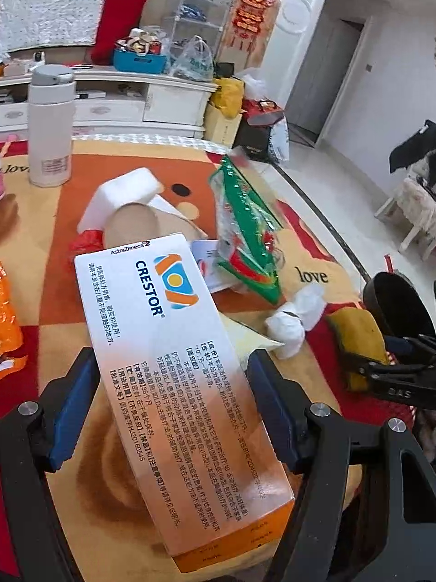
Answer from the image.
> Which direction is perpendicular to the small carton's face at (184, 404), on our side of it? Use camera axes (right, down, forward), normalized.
(0.25, -0.48, -0.84)
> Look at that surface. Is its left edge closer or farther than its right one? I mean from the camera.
Closer.
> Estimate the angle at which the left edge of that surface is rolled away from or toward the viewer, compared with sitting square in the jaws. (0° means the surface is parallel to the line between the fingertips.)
6 deg toward the viewer.
